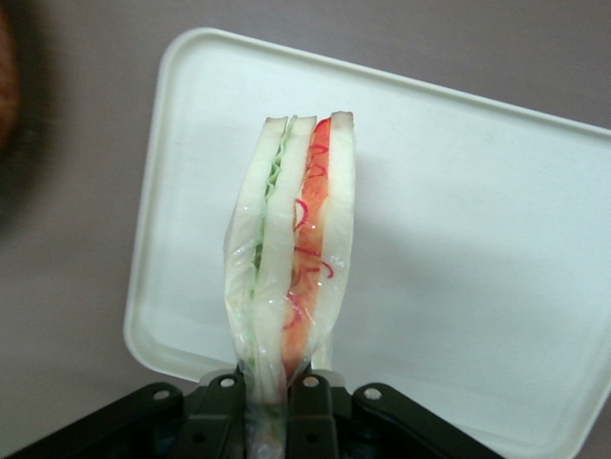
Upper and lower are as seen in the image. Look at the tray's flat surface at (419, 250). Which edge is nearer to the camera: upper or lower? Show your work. Normal (right, down, forward): x=-0.10, y=0.21, z=-0.97
Result: upper
